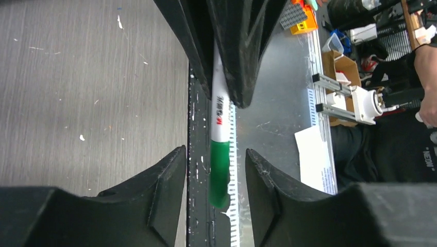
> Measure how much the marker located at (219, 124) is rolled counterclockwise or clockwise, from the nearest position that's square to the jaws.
0 degrees
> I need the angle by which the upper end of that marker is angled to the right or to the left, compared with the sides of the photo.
0 degrees
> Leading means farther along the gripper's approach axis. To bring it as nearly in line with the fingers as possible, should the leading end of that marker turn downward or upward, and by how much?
turn it 57 degrees down
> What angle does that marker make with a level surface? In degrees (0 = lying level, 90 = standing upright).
24 degrees
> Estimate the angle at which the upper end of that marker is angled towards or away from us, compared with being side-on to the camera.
20 degrees towards
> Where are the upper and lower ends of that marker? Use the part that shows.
(219, 41) and (219, 207)
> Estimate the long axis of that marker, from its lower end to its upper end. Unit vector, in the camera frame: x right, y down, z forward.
(0.00, -0.96, -0.29)
